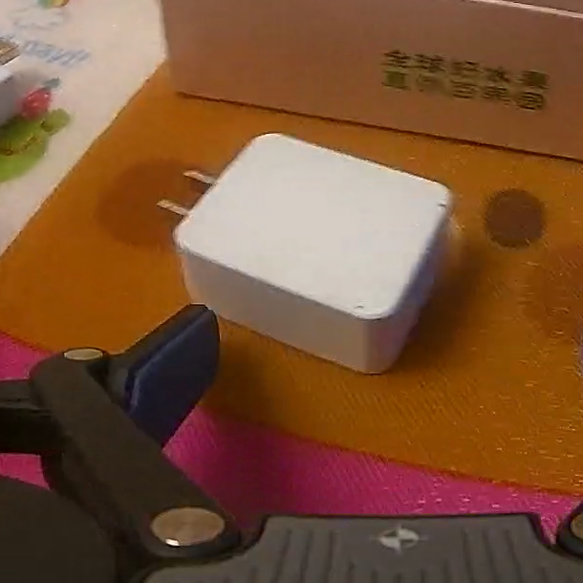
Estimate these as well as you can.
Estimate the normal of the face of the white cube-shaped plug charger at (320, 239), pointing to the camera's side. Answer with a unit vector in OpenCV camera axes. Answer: (-0.08, -0.59, -0.80)
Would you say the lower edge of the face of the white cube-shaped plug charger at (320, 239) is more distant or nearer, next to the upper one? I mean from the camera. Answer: nearer
